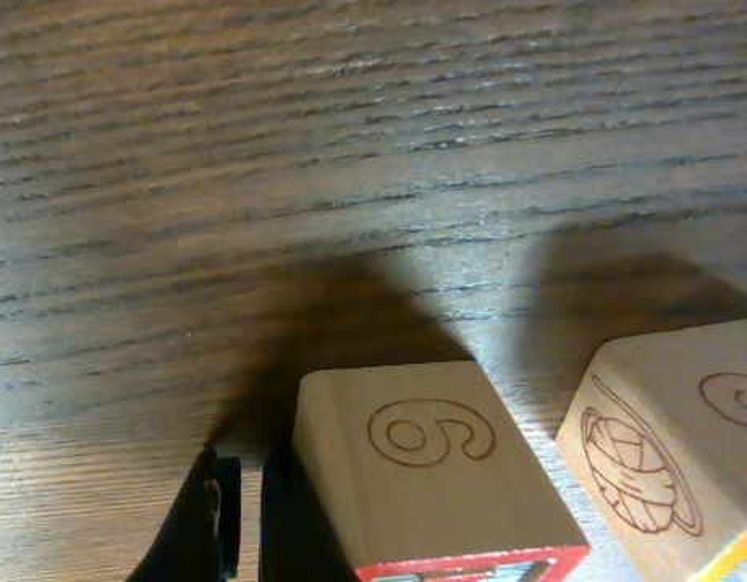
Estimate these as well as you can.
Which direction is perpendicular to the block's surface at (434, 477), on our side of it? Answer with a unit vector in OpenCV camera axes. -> [0.12, -0.76, -0.64]
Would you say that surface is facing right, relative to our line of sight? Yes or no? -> Yes
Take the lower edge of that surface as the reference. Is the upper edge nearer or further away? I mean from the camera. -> Further away
